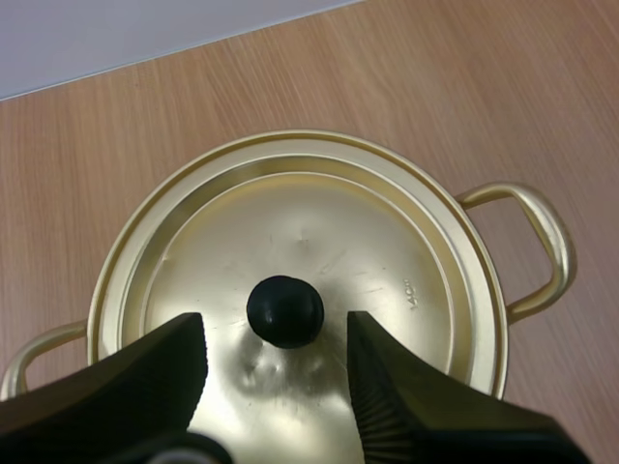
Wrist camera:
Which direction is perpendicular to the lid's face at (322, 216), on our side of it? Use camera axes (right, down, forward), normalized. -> [-0.08, -0.29, -0.95]
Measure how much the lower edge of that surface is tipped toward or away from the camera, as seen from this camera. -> toward the camera by 19°
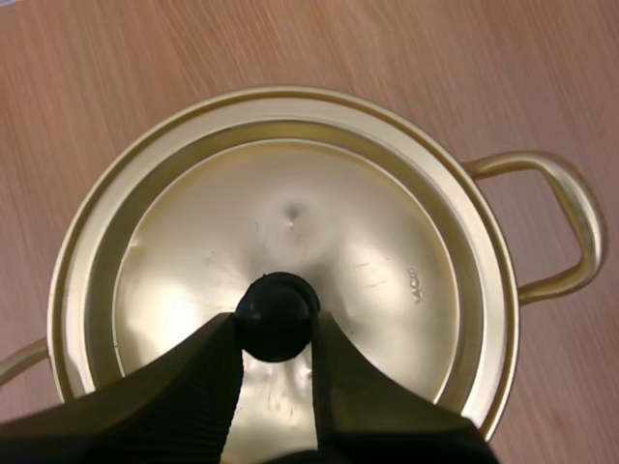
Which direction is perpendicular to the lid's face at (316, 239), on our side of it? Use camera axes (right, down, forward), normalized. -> [-0.08, -0.07, -0.99]
